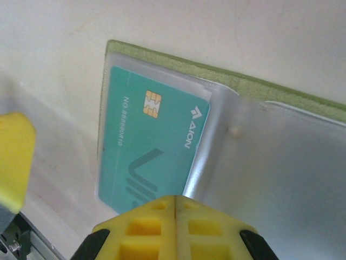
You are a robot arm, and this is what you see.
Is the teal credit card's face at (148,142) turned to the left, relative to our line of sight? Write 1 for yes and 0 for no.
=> 1
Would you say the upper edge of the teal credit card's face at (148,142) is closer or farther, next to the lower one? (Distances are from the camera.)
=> closer
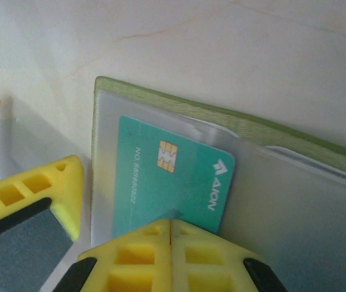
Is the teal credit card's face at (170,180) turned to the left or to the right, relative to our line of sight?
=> left
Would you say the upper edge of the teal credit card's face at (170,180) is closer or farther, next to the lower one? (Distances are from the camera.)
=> closer
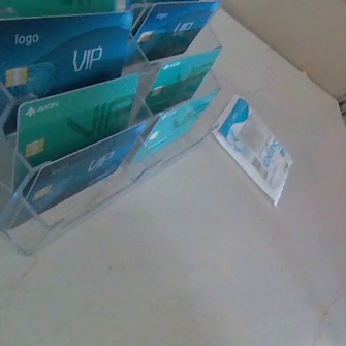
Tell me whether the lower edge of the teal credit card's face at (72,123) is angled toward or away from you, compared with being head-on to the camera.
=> away
